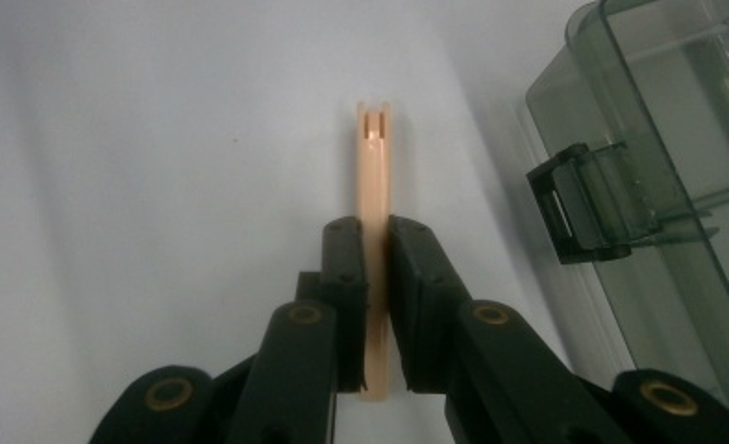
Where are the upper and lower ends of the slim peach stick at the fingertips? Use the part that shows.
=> (372,103) and (379,400)
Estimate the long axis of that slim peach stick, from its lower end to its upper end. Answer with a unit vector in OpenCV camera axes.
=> x=-0.02, y=-1.00, z=0.08
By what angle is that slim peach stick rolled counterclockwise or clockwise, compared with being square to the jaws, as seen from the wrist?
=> counterclockwise by 1 degree
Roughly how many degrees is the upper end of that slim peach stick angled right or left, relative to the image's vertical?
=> left by 1 degree
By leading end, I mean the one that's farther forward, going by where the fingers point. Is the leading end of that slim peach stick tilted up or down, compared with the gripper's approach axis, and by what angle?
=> up by 68 degrees
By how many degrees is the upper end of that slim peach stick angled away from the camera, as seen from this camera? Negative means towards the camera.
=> 1
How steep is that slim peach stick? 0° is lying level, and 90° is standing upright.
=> 2 degrees
